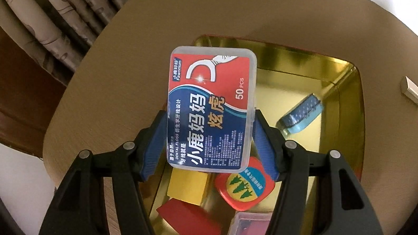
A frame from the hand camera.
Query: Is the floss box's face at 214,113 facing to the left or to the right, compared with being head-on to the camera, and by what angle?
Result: to the left by 5 degrees
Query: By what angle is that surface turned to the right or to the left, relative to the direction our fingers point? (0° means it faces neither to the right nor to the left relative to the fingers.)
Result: to the left by 8 degrees
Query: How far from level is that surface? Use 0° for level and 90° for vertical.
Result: 19 degrees
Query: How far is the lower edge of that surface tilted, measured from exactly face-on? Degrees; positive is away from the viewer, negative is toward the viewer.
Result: 5
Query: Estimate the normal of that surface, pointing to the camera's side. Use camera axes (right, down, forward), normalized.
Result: x=-0.12, y=0.11, z=-0.99
